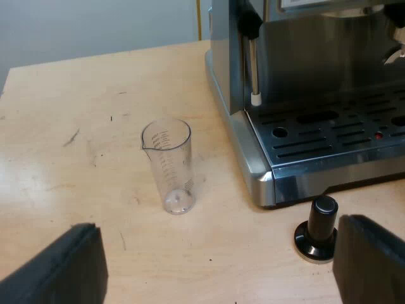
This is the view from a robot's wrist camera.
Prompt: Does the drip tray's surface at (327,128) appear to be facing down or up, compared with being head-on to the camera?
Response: Up

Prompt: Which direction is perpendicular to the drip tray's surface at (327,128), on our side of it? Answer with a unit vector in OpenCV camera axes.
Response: (-0.06, -0.73, -0.68)

